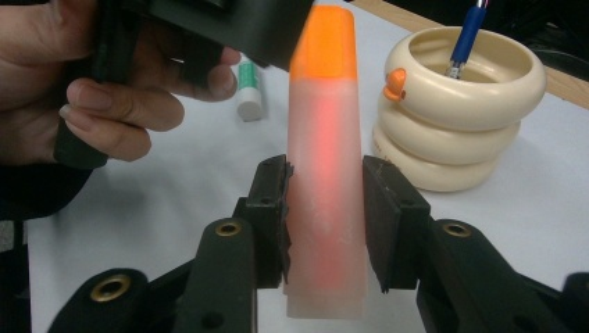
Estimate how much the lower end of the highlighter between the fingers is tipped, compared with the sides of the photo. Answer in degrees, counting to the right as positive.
1
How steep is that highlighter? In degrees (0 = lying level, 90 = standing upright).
31°
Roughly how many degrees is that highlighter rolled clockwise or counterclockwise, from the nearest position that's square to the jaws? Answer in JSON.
{"direction": "none", "degrees": 0}
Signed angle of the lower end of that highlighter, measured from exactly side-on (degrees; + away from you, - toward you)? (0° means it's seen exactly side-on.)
-15
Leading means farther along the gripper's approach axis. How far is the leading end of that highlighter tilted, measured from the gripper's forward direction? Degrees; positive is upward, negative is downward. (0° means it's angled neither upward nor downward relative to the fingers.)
61
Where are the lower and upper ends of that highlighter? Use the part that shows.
328,318 and 323,5
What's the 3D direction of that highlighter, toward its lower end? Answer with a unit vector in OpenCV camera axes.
(-0.01, 0.98, -0.19)
